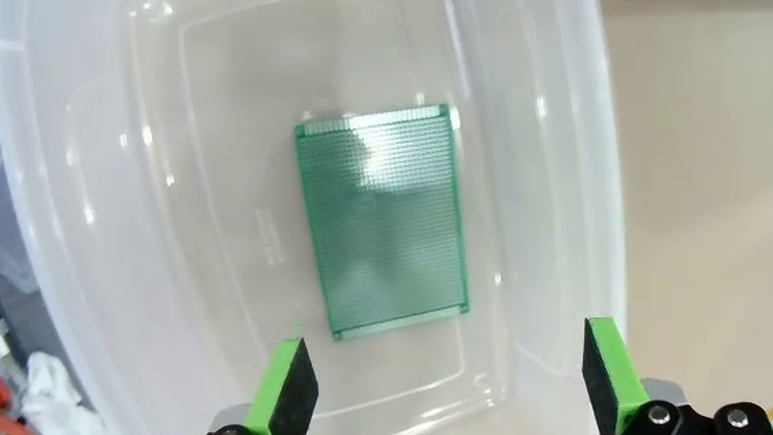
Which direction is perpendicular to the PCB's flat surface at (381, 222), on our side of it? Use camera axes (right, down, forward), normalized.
[0.16, 0.23, -0.96]
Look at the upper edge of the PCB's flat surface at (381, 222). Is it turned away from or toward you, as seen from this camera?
Toward
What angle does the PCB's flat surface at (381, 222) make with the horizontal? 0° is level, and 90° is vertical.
0 degrees
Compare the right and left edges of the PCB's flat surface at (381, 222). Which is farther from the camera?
Right
